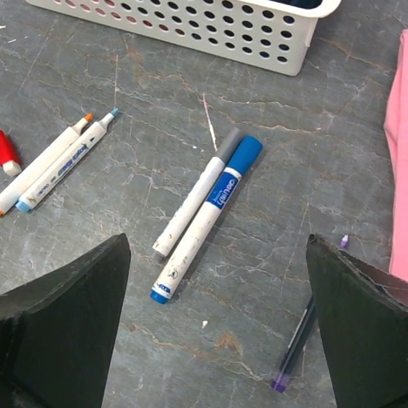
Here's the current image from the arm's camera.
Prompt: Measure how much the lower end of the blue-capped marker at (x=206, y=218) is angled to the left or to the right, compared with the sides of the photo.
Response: left by 31°

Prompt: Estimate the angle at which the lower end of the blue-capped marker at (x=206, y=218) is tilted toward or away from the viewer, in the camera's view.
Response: toward by 10°

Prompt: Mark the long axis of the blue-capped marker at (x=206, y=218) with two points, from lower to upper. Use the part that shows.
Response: (x=156, y=301) and (x=254, y=137)

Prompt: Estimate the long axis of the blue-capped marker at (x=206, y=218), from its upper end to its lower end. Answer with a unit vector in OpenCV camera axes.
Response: [-0.51, 0.84, -0.19]

